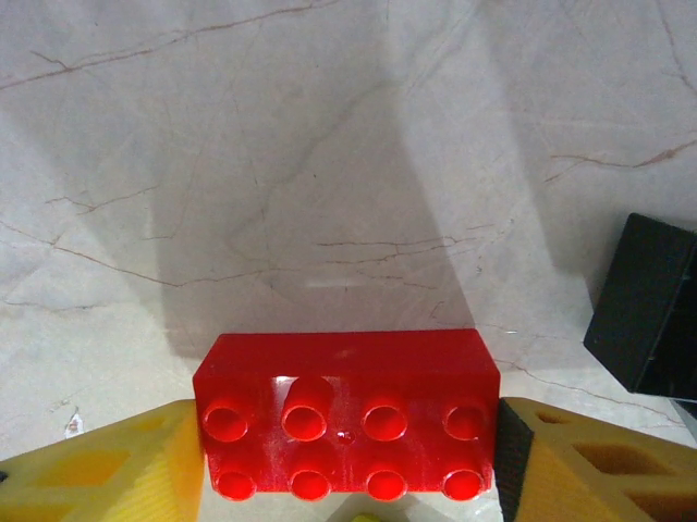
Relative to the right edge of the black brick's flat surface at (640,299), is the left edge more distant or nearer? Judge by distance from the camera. more distant
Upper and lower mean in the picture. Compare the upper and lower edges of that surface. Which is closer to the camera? lower
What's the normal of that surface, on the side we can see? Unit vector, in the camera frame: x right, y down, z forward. [-0.99, -0.15, -0.03]
